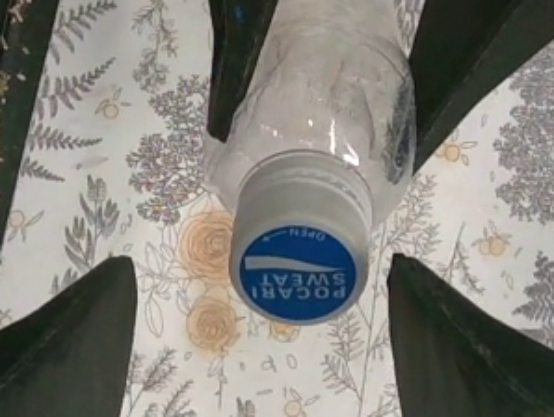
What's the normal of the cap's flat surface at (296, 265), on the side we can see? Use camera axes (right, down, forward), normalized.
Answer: (-0.07, 0.53, -0.85)
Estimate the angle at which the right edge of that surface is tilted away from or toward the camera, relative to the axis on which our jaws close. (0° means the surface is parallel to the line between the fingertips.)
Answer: Toward by 4°
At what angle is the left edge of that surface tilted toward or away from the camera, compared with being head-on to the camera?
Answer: Away by 3°
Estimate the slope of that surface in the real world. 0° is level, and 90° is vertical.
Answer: 35°
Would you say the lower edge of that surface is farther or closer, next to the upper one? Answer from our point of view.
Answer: Farther
